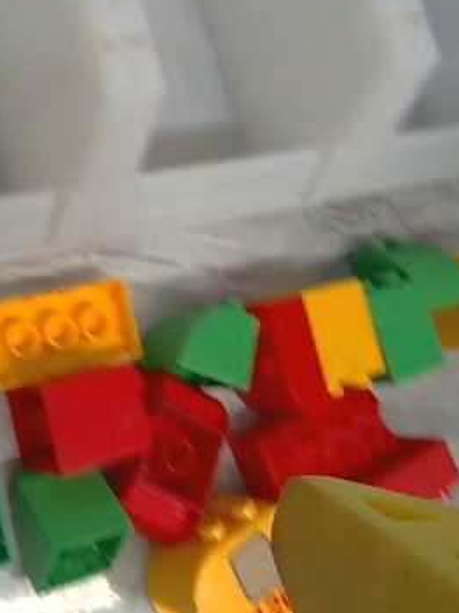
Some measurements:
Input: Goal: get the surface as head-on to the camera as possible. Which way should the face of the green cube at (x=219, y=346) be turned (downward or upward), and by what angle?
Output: Turn it 7° downward
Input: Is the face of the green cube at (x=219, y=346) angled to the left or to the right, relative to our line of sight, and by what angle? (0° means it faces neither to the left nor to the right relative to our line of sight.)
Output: 38° to the right
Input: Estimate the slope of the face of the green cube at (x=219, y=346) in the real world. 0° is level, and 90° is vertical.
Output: 2°
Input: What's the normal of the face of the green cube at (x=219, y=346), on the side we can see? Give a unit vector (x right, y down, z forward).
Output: (0.63, -0.15, -0.77)
